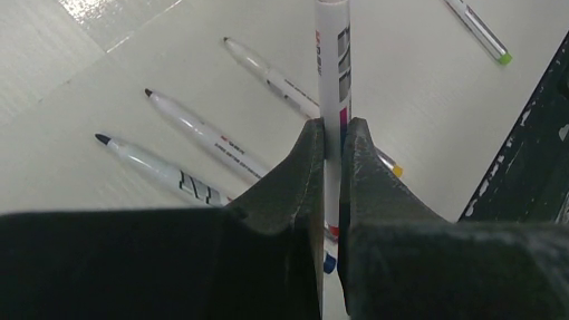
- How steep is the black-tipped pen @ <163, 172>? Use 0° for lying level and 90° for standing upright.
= 2°
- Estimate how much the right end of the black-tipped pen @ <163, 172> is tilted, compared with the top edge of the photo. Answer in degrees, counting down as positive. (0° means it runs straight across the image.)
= 29
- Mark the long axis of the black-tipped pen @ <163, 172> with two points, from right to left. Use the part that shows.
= <227, 207> and <96, 134>
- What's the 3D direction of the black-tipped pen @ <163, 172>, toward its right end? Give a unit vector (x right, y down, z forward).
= x=0.85, y=0.51, z=0.16
